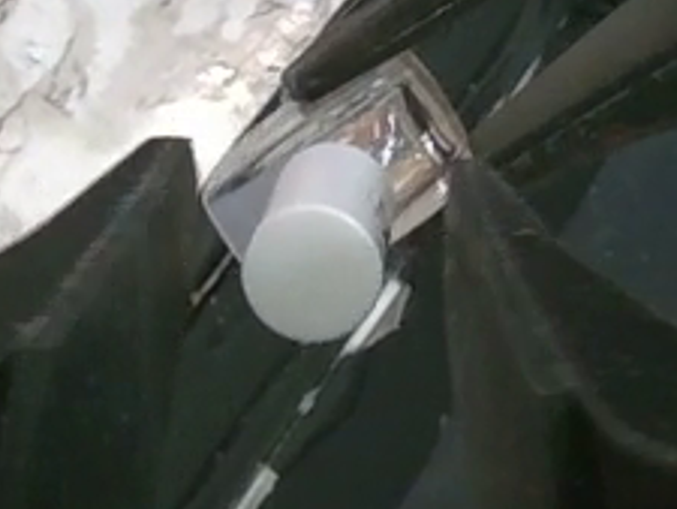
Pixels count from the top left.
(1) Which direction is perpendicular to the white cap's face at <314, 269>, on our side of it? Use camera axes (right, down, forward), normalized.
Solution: (-0.06, 0.36, -0.93)
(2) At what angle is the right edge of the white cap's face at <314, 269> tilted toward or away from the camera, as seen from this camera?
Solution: Toward by 5 deg.
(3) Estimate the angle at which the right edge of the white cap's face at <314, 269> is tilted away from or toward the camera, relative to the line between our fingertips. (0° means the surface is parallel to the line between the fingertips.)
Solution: Toward by 3 deg.
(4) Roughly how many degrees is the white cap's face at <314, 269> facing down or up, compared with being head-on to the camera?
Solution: Down by 22 deg.
